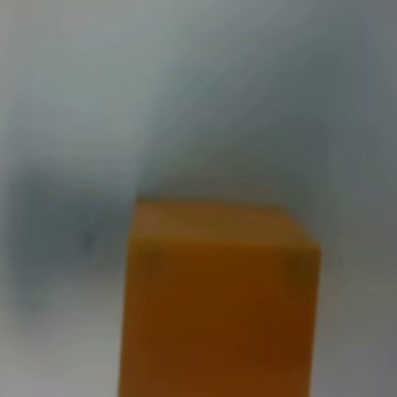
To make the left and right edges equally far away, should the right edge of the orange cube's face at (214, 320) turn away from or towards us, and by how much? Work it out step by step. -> Normal (right, down, forward): x=0.08, y=0.14, z=-0.99
Result: turn it 7° towards us
